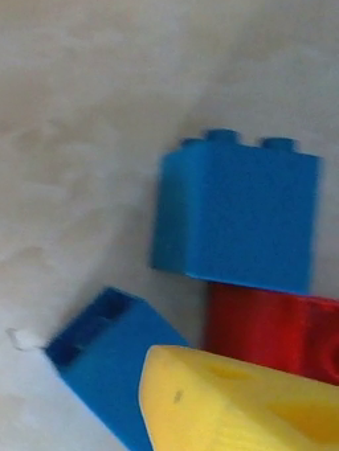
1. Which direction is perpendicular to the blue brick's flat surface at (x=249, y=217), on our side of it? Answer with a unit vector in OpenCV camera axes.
(0.36, -0.02, -0.93)
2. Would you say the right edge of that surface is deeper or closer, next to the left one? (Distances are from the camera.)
Deeper
